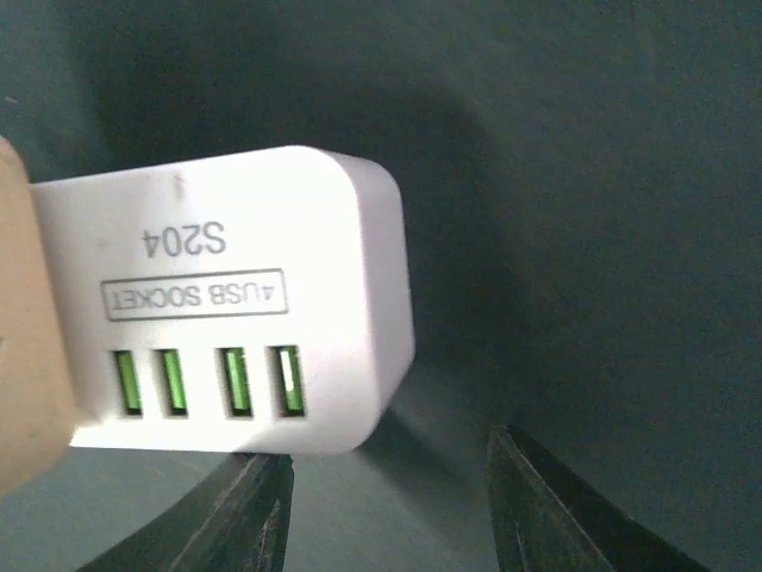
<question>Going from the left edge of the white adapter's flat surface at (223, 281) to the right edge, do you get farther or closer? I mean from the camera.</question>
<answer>Closer.</answer>
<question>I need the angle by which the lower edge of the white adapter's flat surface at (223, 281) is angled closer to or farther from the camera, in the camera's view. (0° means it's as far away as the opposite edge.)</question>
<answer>Farther by 11 deg.</answer>
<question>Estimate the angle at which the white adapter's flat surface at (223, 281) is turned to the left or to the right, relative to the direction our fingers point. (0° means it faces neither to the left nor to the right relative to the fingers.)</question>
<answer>Left by 11 deg.</answer>
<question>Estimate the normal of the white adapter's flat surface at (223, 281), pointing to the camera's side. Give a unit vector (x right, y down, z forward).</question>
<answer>x=-0.20, y=0.17, z=-0.96</answer>
